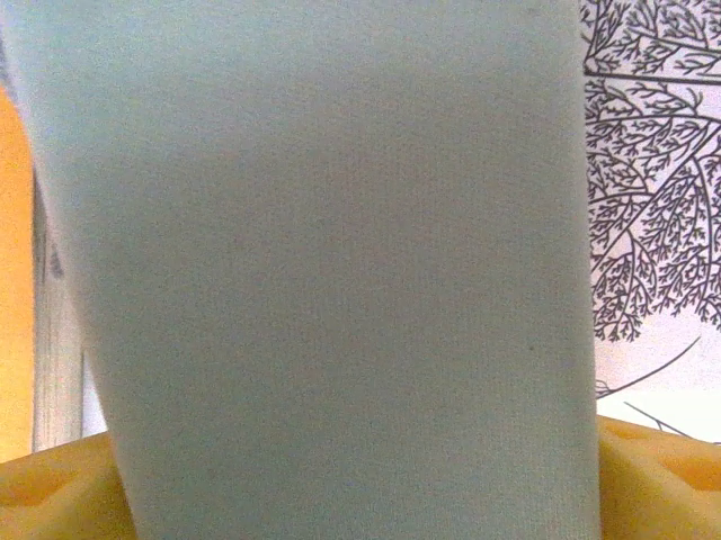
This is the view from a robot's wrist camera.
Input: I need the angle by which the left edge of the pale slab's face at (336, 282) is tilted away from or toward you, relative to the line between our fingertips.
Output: toward by 4°
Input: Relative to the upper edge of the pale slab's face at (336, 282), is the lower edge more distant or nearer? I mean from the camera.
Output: more distant
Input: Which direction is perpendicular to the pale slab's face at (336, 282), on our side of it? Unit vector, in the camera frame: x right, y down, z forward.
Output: x=0.06, y=0.15, z=-0.99
